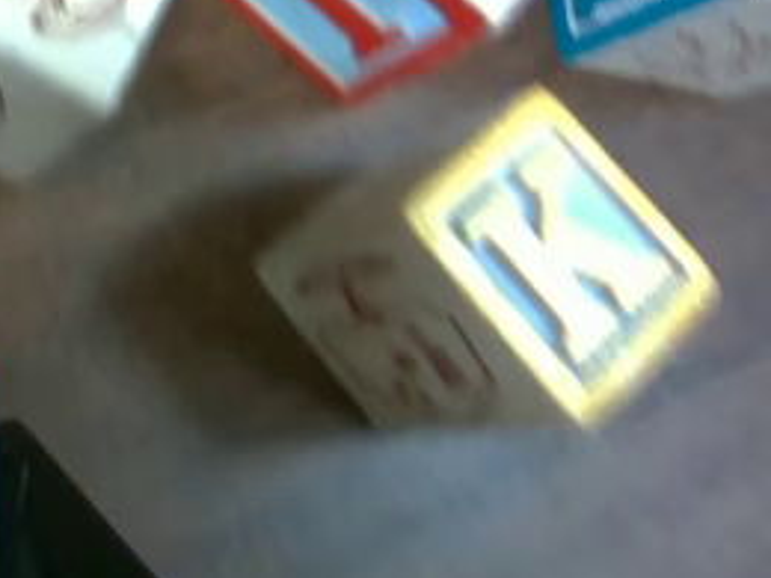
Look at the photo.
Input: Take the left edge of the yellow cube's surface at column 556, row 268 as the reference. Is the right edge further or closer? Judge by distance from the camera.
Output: Further.
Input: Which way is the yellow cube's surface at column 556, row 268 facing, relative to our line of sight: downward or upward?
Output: Upward.
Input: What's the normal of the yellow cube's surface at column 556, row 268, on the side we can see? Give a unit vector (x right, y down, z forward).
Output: [0.62, -0.20, -0.76]
